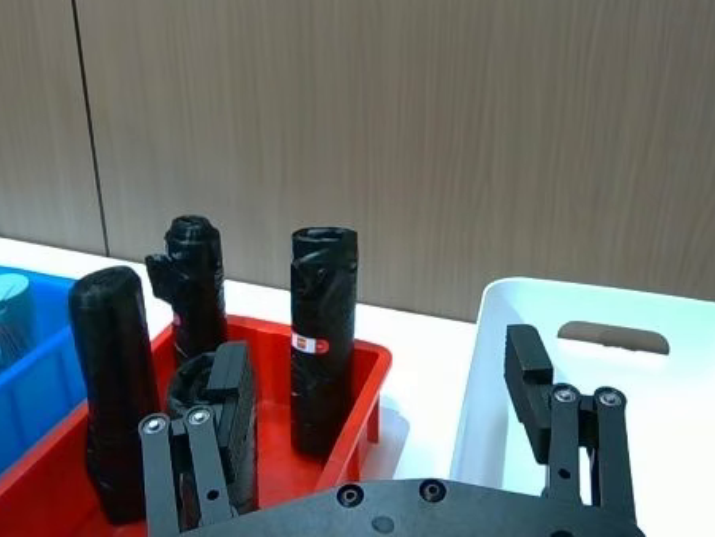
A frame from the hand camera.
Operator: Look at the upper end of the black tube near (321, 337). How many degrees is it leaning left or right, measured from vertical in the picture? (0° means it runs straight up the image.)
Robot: Right by 1°
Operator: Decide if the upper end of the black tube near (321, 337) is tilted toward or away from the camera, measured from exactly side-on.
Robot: Toward
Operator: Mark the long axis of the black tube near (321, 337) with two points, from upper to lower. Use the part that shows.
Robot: (323, 227) and (319, 456)
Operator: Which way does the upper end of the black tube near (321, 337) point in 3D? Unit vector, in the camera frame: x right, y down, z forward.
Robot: (0.03, -0.94, -0.35)
